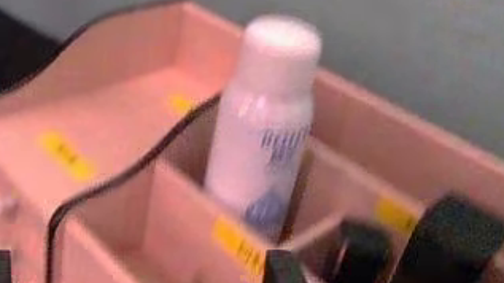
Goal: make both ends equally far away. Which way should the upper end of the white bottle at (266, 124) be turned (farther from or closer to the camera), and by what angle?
Turn it farther from the camera by 26 deg.
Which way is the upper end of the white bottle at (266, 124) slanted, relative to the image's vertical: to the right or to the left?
Right.
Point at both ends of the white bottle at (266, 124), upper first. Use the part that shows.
(292, 18) and (238, 231)
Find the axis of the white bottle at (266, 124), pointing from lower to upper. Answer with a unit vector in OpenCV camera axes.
[0.22, -0.86, -0.46]
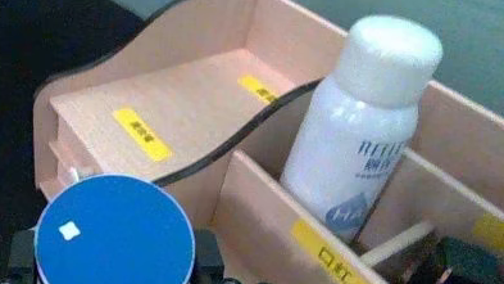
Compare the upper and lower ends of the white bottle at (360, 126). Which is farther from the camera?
Lower.
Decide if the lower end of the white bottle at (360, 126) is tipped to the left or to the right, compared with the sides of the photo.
Left.
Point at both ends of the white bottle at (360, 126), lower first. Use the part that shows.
(315, 226) and (408, 20)
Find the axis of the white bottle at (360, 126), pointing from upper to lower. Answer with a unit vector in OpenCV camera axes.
[-0.26, 0.80, 0.54]
